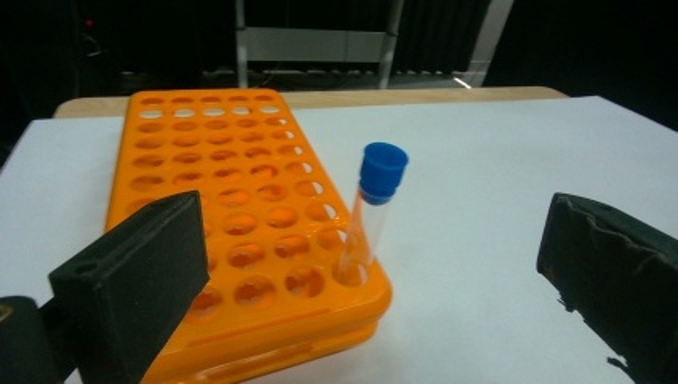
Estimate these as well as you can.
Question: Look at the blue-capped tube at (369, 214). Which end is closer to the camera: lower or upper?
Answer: The upper end

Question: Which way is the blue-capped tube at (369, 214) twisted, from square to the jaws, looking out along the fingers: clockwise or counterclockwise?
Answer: Clockwise

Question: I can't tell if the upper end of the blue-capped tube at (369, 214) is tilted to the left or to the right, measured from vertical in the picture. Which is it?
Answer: To the right

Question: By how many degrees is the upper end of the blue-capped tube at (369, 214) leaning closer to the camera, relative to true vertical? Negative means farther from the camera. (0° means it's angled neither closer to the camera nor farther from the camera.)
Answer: 6

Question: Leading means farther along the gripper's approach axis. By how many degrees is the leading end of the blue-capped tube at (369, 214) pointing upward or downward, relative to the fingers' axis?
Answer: 65° downward

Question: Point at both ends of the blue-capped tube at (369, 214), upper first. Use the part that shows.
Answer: (388, 143) and (349, 285)

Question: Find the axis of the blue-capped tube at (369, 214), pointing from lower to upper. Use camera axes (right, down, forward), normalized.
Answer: x=0.13, y=-0.72, z=-0.68

